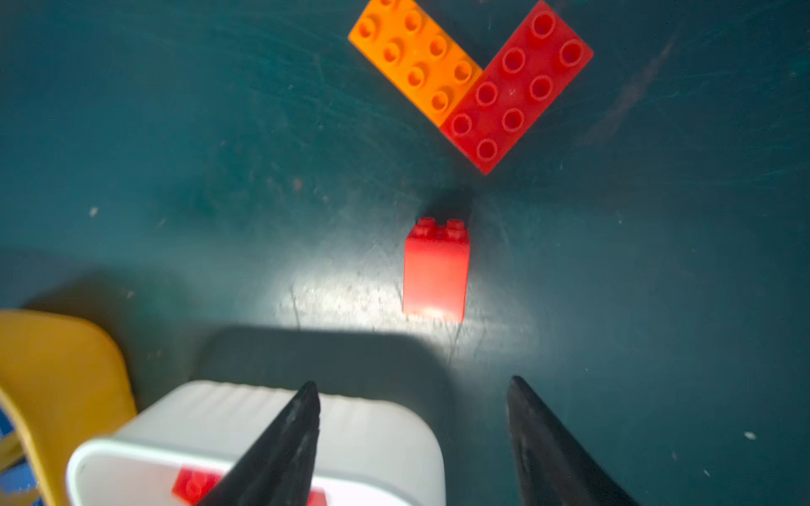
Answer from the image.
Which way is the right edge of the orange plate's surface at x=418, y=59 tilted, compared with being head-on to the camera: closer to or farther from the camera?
closer to the camera
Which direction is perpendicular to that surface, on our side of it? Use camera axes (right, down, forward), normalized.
(-0.20, 0.35, -0.91)
